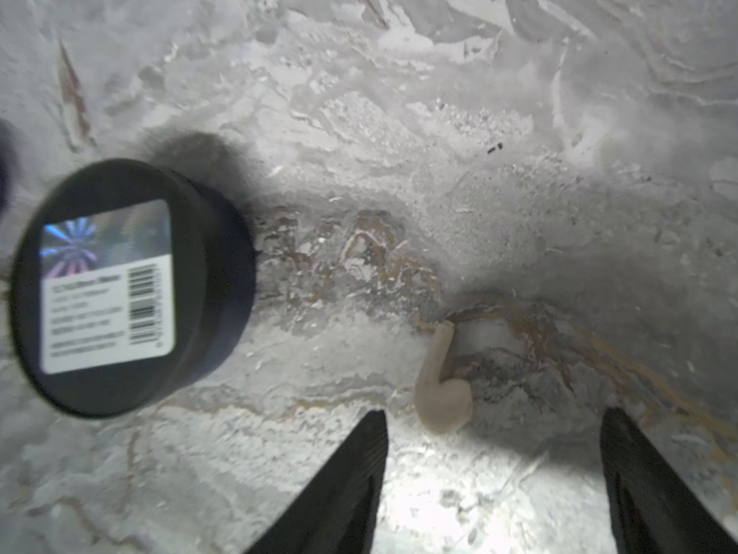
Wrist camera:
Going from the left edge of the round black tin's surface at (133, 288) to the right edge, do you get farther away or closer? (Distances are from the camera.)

Closer

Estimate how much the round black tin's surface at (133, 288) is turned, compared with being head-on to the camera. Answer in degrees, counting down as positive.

1

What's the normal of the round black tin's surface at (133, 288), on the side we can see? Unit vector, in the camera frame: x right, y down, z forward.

(-0.46, 0.03, -0.89)

